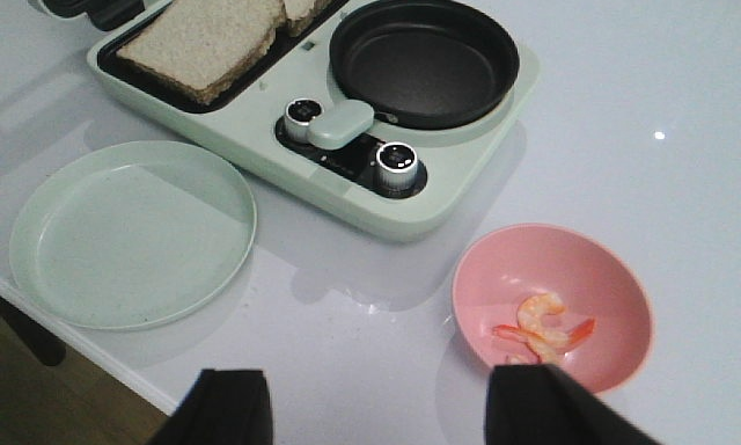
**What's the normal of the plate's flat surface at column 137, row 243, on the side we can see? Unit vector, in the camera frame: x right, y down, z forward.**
[0.02, -0.60, -0.80]

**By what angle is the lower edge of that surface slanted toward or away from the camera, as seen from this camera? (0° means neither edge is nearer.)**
Toward the camera by 37 degrees

